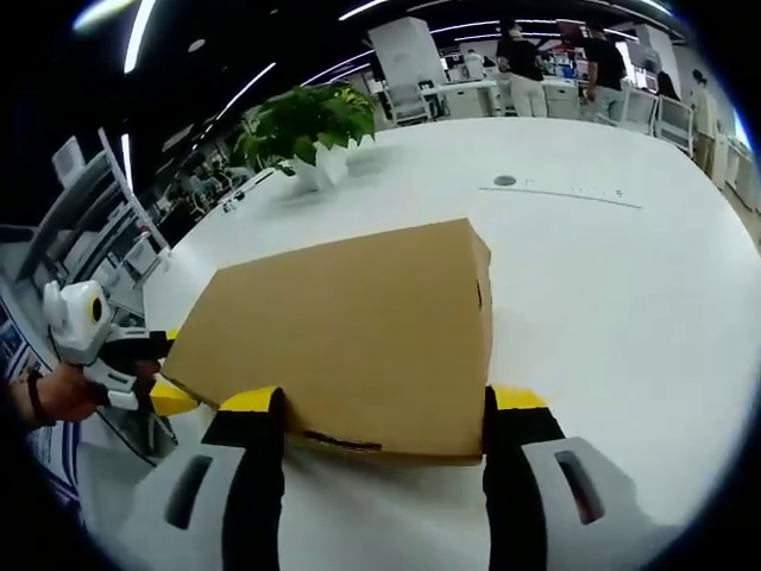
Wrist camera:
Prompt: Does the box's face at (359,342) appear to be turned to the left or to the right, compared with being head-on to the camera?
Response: To the left

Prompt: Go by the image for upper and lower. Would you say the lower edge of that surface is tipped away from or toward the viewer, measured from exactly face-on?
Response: Toward the viewer

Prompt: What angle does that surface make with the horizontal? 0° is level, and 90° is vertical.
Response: 1°

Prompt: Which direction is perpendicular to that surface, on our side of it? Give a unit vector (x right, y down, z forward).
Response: (-0.32, -0.67, -0.67)

